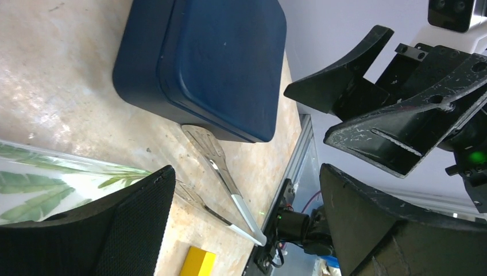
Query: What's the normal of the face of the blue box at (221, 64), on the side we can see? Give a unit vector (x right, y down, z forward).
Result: x=0.87, y=0.05, z=-0.50
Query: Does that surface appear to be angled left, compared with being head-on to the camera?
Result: Nope
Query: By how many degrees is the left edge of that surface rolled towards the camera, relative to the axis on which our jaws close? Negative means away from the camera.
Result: 61
